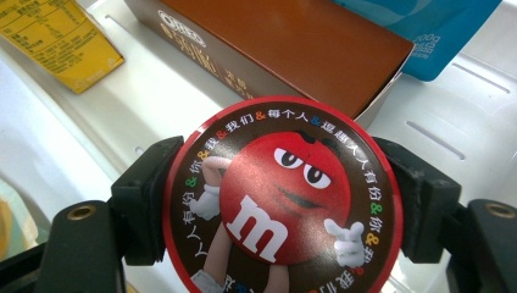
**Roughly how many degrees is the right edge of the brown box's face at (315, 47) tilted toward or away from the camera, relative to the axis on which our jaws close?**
7° toward.

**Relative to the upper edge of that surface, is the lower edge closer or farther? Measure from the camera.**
Closer.

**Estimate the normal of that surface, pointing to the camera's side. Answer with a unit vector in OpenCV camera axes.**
x=-0.12, y=-0.36, z=-0.93

